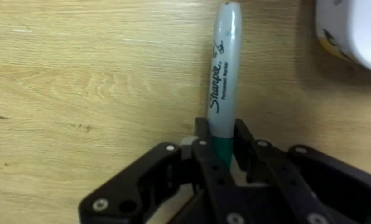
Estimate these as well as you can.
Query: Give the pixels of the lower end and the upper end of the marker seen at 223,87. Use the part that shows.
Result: 219,165 and 227,2
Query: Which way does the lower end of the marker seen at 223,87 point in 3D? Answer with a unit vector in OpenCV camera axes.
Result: [-0.03, 0.99, 0.11]
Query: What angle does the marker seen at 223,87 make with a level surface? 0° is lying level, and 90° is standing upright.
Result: 13°
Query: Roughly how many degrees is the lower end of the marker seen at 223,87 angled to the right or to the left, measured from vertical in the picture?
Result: 3° to the left
